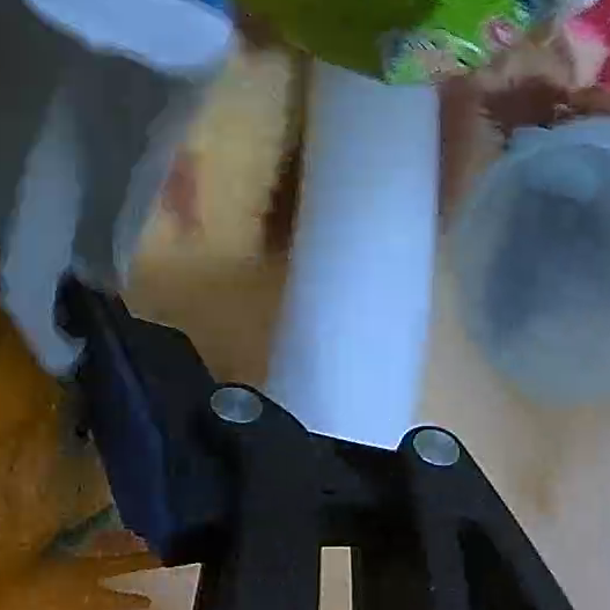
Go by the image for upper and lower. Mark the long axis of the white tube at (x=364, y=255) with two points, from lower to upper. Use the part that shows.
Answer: (x=331, y=442) and (x=376, y=66)
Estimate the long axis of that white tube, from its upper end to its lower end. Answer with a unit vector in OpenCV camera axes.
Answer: (-0.15, 0.91, -0.38)
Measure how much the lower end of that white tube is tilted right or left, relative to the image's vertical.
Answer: 7° left.
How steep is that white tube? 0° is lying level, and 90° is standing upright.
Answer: 3°.
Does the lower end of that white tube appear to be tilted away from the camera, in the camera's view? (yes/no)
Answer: No.
